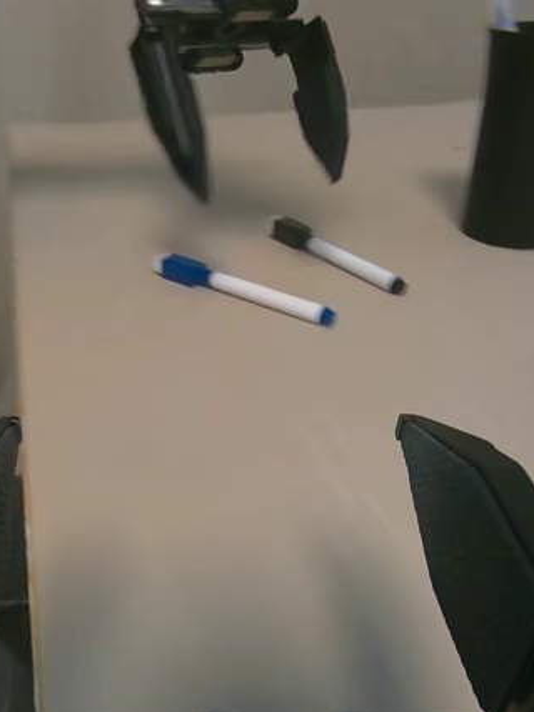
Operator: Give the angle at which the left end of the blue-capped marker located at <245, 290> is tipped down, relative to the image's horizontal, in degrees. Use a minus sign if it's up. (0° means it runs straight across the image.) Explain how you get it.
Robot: Ends: left <156, 261>; right <335, 320>
Result: -18
